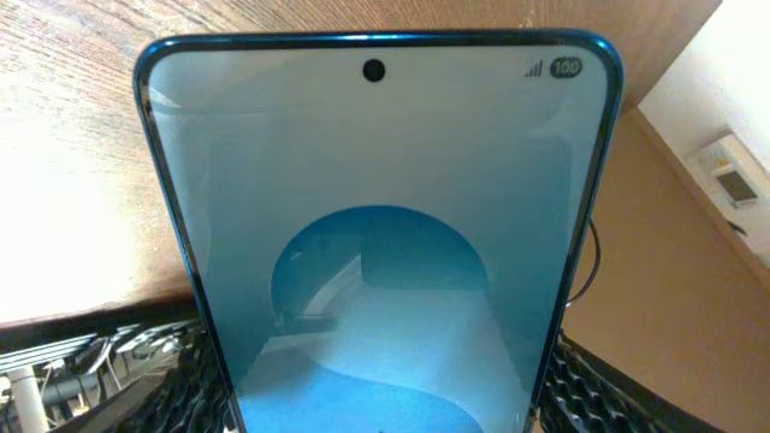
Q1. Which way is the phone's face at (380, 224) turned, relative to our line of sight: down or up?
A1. down

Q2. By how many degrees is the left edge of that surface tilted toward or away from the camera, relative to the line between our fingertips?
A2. away by 1 degree

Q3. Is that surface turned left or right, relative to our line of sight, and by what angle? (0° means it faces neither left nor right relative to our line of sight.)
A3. left by 2 degrees

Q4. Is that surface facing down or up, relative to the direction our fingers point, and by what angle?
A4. 0 degrees

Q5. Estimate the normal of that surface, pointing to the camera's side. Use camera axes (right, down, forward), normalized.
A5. (-0.02, 0.44, -0.90)

